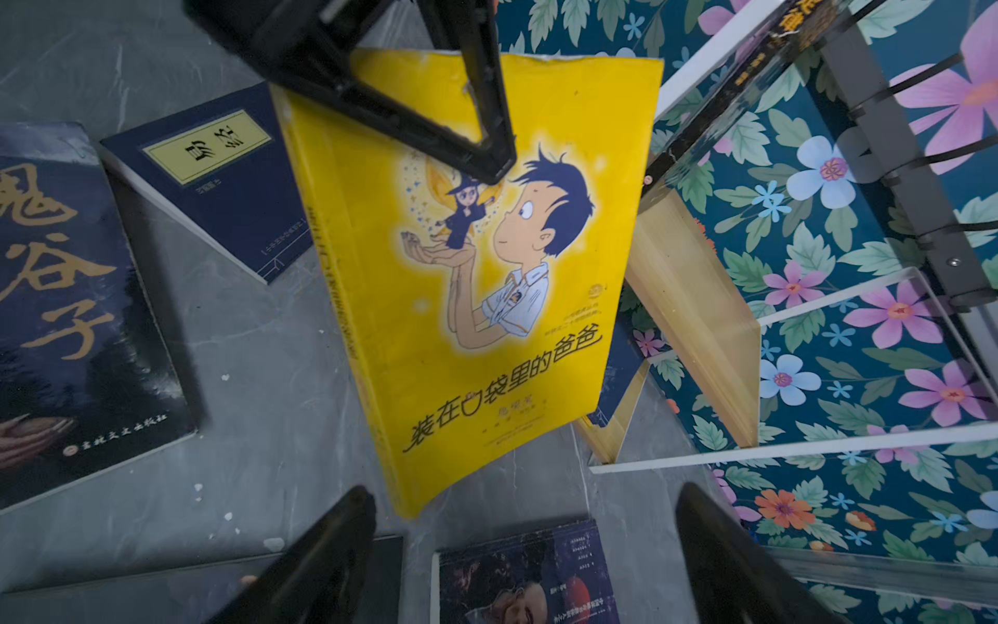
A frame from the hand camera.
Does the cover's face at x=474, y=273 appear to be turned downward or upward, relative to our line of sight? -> Down.
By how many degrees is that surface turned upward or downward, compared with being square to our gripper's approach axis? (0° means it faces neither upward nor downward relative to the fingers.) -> 7° down.
